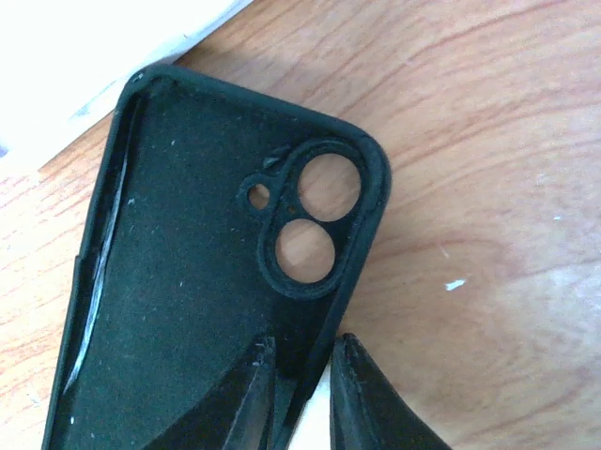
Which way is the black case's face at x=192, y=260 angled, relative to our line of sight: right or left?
left
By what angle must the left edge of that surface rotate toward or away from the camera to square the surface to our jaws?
turn it toward the camera by 16 deg
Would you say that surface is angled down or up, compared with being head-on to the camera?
down
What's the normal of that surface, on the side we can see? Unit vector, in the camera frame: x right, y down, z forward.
(-0.29, 0.09, -0.95)
